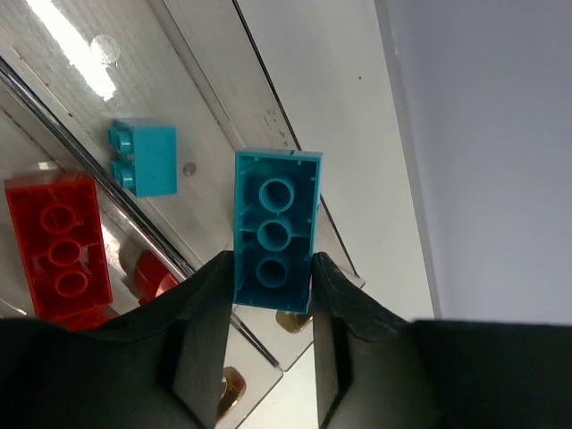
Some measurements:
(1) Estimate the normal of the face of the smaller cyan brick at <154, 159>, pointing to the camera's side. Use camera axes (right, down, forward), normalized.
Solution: (0.59, 0.28, -0.76)
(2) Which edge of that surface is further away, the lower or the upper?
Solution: lower
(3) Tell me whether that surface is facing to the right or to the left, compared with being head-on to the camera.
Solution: right
